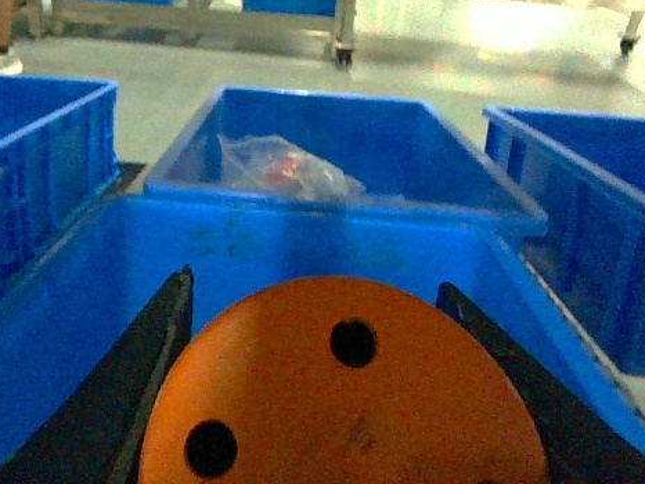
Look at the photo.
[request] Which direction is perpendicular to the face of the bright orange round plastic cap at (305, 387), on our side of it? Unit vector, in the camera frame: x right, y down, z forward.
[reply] x=0.09, y=-0.46, z=-0.88
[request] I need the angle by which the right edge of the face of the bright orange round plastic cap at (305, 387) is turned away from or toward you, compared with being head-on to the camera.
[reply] away from me by 4 degrees
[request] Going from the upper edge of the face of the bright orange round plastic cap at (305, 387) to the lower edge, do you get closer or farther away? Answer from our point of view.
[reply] closer
